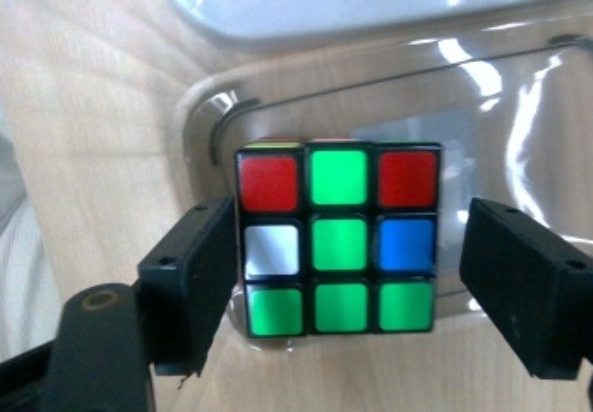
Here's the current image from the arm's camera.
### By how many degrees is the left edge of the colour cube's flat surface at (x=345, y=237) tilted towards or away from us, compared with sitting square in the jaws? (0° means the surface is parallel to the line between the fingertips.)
3° away

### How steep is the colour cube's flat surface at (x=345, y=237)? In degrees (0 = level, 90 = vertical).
5°

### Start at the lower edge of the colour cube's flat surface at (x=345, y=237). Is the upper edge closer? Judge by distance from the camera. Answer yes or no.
yes

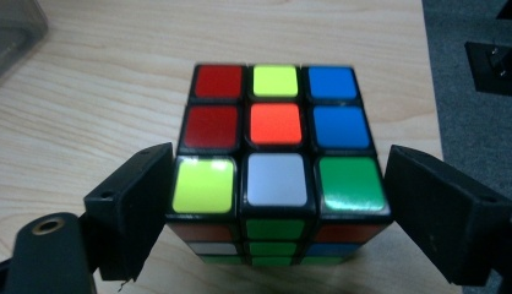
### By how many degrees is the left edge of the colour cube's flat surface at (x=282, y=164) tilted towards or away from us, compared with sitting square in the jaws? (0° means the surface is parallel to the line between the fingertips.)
2° away

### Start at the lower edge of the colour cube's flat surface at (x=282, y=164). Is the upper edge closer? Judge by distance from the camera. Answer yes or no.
no

